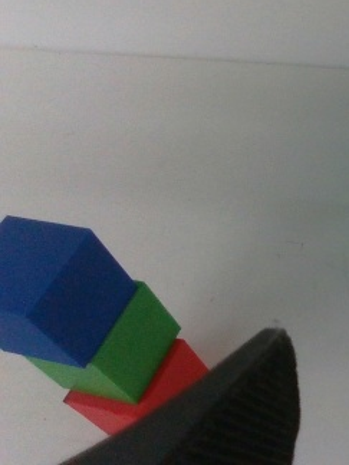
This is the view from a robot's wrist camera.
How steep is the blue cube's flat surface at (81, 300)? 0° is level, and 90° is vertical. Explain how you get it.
Normal (right, down, forward): x=0.71, y=0.08, z=-0.70
Up: x=-0.36, y=-0.63, z=-0.68
Result: 80 degrees
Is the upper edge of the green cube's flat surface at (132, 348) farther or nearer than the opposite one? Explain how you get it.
Normal (right, down, forward): x=0.75, y=0.14, z=-0.65
Result: nearer
